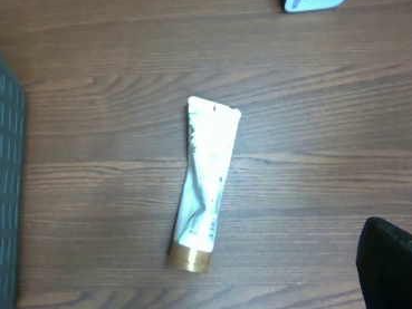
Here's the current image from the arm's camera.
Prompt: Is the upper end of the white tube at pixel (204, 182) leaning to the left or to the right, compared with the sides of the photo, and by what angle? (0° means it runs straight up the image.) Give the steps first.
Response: Ends: upper (218, 100); lower (189, 270)
Result: Right by 10 deg

